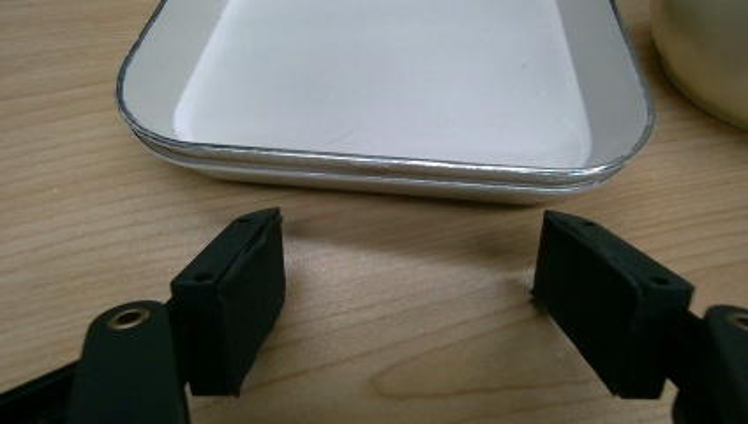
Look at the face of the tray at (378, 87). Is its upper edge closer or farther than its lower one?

farther

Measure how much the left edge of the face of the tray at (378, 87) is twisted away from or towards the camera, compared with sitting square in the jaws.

towards by 1°

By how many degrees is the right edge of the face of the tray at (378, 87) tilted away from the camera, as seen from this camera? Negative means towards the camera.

2

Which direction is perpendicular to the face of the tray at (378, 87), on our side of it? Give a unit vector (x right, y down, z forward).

[0.01, -0.48, -0.88]

